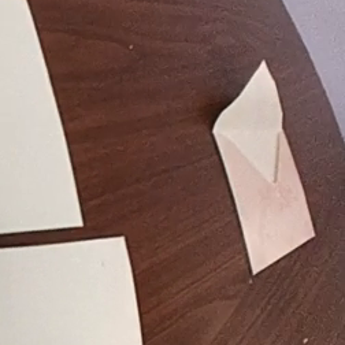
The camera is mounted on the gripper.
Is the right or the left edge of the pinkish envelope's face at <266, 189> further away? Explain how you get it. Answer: Normal (right, down, forward): [0.78, -0.29, -0.56]
Result: the right edge
